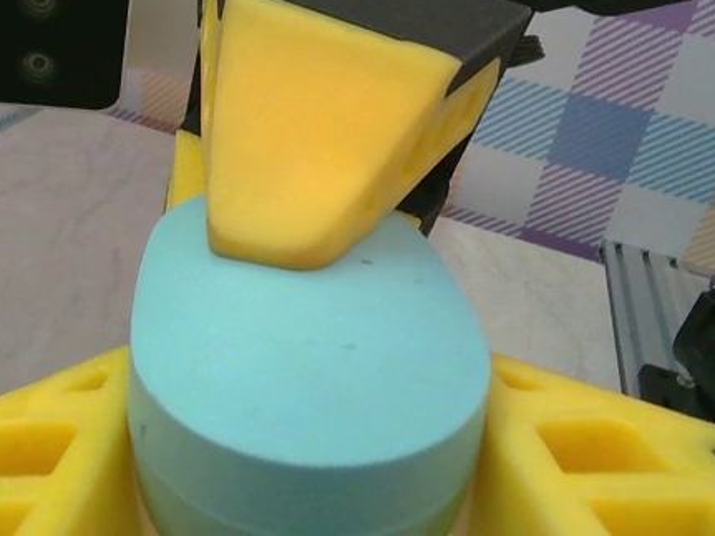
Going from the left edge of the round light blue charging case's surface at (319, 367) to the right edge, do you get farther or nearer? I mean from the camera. Farther.
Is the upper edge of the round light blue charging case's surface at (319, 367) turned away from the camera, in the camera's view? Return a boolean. True
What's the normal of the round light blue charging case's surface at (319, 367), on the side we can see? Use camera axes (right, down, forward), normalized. x=0.19, y=-0.79, z=-0.58
